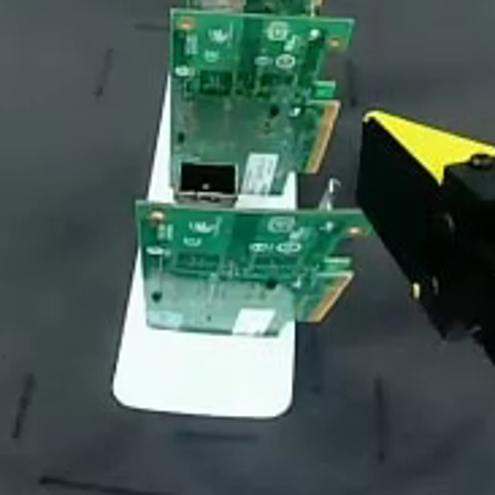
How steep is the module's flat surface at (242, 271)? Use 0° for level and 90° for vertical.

90 deg

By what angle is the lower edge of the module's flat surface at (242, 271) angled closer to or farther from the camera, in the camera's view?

68 deg farther

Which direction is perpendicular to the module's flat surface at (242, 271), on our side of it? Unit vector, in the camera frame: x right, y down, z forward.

x=-0.04, y=0.91, z=-0.41

